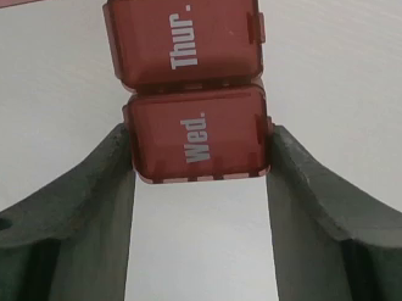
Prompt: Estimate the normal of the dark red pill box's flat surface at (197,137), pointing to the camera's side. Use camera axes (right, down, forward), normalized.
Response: (-0.06, 0.53, -0.85)

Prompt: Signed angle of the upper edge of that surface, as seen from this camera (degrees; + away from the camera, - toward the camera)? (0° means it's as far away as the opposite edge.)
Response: -30

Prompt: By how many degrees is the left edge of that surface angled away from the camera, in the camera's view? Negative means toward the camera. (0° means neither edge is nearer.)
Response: 5

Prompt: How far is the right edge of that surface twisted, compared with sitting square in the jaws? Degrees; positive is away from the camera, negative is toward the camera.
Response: -3

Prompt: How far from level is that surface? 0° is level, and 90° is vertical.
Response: 9°.

